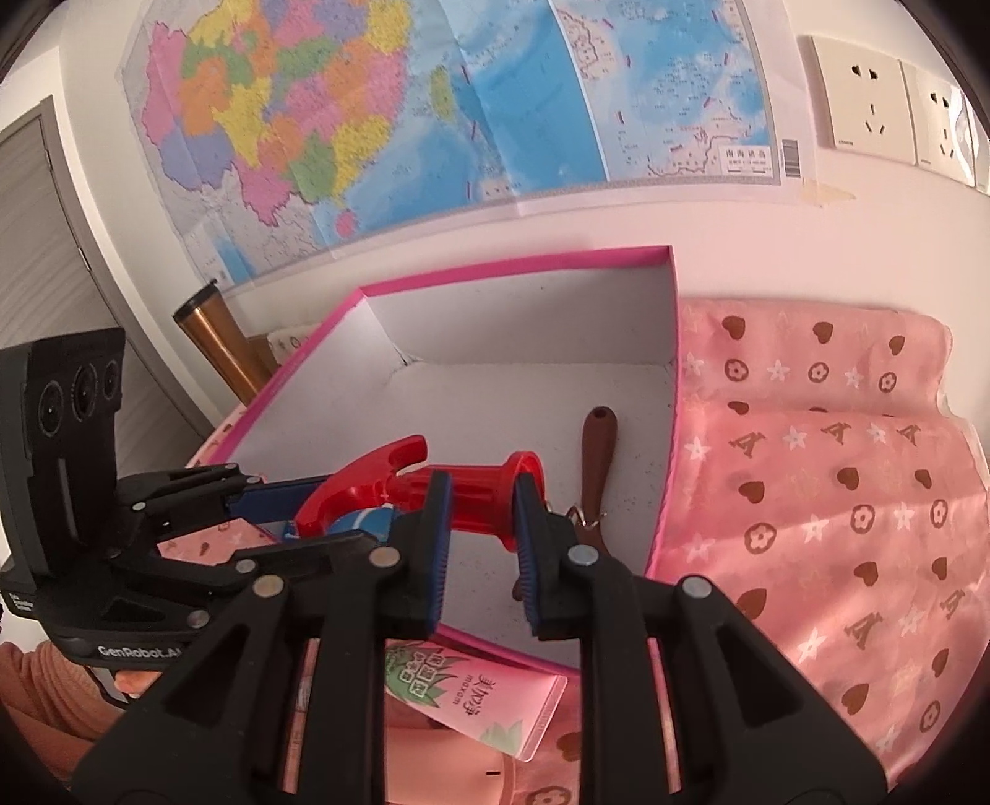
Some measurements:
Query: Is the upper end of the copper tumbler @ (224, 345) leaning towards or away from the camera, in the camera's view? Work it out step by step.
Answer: Ends: upper (192, 295); lower (259, 393)
Axis, lower to upper (right, down, forward): (-0.24, -0.69, -0.68)
Result: Towards
